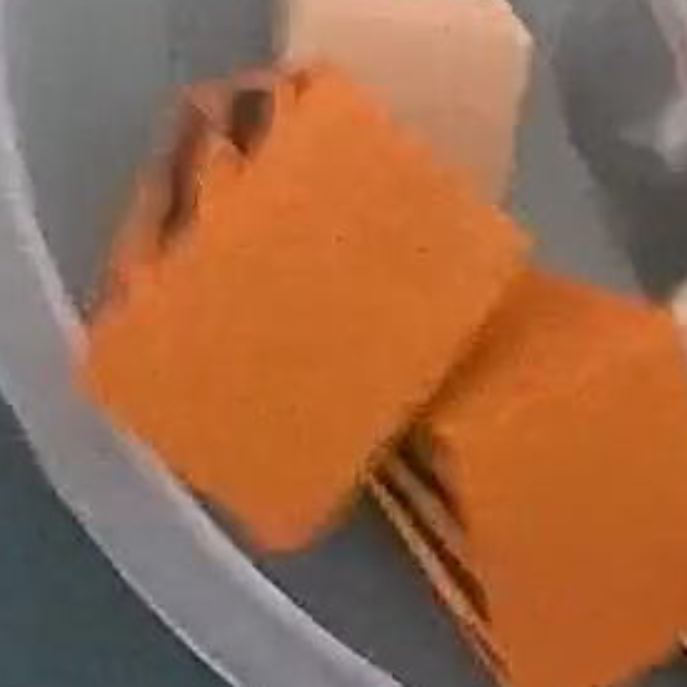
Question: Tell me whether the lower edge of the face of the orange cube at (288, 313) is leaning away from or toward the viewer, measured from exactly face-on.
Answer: Away from the viewer.

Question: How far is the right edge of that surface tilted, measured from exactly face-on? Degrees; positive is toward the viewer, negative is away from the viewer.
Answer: -17

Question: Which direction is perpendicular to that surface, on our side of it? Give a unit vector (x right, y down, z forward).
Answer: (0.32, 0.18, -0.93)

